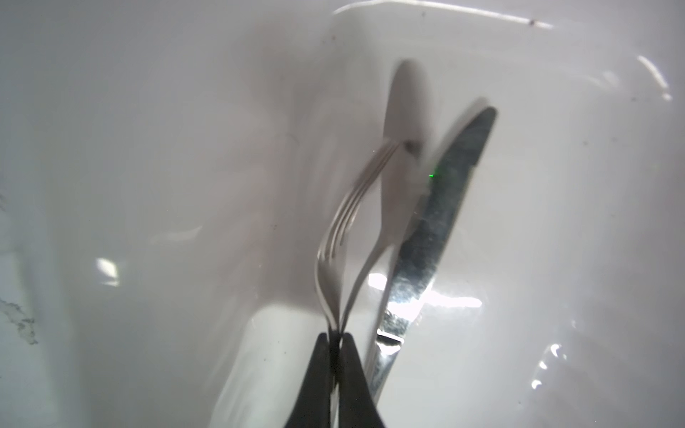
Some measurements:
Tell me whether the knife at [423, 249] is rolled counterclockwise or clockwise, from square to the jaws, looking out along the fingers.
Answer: Clockwise
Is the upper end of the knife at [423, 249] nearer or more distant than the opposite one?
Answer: Nearer
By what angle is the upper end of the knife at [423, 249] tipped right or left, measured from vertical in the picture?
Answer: 21 deg right
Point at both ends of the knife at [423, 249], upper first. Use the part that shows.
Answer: [479, 104] and [366, 396]
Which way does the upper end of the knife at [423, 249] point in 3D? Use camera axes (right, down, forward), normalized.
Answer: x=0.26, y=-0.91, z=-0.32
